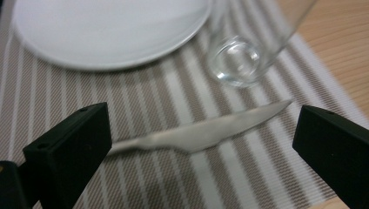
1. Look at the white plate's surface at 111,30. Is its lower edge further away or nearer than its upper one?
nearer
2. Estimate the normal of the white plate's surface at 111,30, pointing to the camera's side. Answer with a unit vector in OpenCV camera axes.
x=0.03, y=-0.48, z=-0.88
